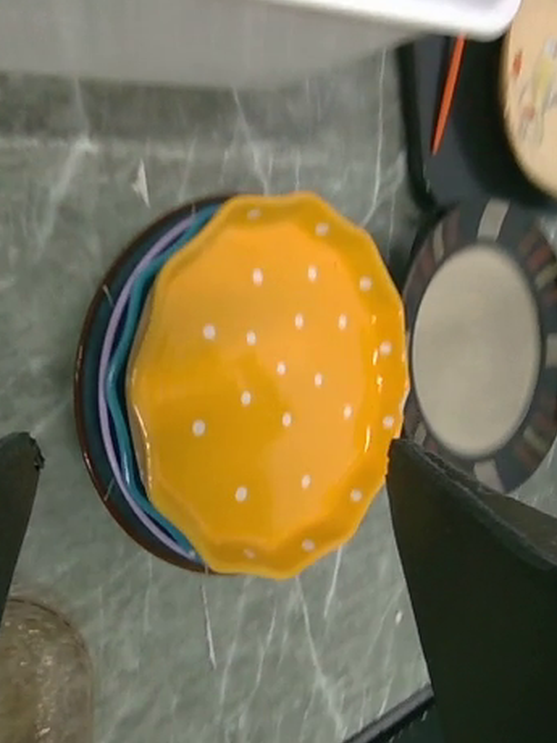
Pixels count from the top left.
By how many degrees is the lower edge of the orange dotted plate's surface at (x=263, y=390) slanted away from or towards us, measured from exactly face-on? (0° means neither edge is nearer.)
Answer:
6 degrees away from us.
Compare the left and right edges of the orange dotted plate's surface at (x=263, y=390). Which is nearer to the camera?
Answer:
The left edge.
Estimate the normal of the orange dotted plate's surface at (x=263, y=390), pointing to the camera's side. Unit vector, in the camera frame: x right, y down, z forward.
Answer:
(0.69, 0.06, -0.72)
